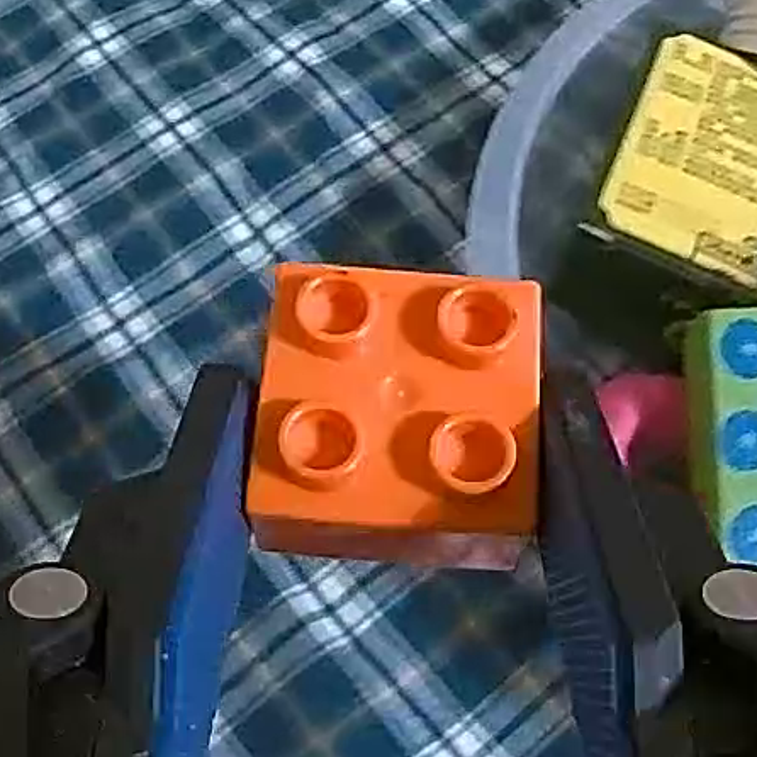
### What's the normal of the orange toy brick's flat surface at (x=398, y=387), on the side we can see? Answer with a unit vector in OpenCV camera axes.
(0.03, -0.37, -0.93)

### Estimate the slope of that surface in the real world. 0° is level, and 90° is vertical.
6°

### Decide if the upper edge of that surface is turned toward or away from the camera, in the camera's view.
away

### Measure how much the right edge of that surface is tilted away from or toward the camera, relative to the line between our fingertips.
away by 1°

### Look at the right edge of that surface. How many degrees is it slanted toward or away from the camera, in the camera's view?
away by 3°

